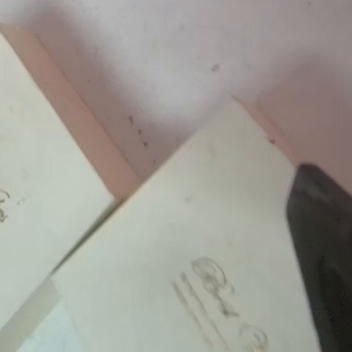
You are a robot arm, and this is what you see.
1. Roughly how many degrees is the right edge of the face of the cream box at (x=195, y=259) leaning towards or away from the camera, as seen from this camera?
towards by 18 degrees
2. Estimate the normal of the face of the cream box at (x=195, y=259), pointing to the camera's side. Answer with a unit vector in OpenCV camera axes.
x=-0.33, y=0.02, z=-0.94
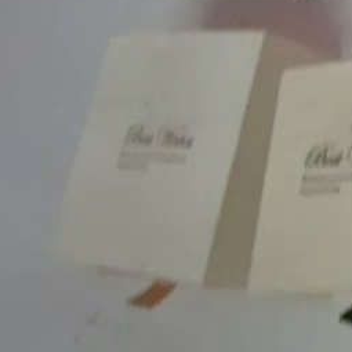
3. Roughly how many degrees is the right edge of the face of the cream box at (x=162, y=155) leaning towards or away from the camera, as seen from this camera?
towards by 56 degrees
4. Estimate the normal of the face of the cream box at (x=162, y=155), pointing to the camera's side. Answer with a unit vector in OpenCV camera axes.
x=-0.80, y=-0.22, z=-0.56
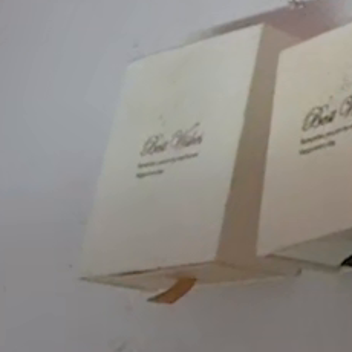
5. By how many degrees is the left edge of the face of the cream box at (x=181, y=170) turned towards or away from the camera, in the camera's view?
away by 59 degrees
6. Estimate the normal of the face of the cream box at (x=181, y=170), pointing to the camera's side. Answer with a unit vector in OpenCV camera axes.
x=-0.82, y=-0.27, z=-0.50
